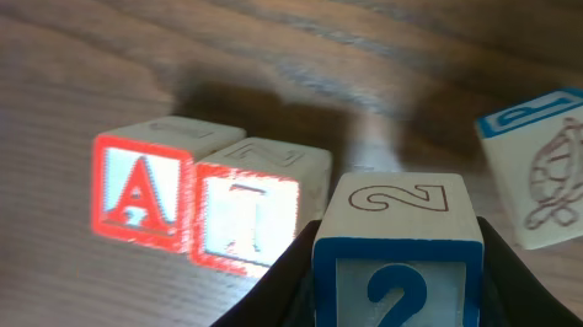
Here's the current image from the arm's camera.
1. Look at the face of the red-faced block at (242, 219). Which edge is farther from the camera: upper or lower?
The lower edge.
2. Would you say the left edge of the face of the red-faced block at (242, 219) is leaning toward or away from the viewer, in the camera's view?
Away from the viewer.
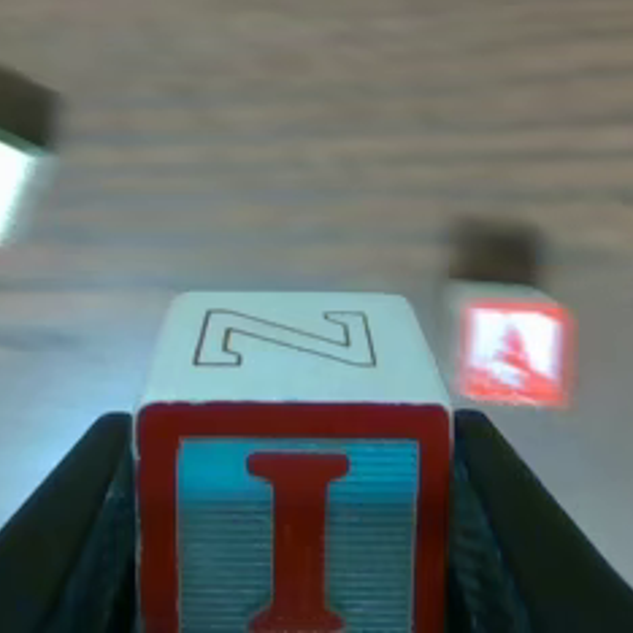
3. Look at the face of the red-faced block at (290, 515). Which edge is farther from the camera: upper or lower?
The lower edge.
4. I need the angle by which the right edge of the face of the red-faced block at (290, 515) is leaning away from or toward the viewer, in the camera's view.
Away from the viewer by 2°.
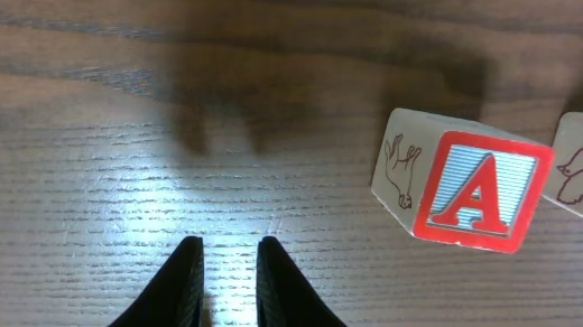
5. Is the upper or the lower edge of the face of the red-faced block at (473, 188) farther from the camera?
The lower edge.
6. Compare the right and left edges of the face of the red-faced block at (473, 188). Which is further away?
The right edge.
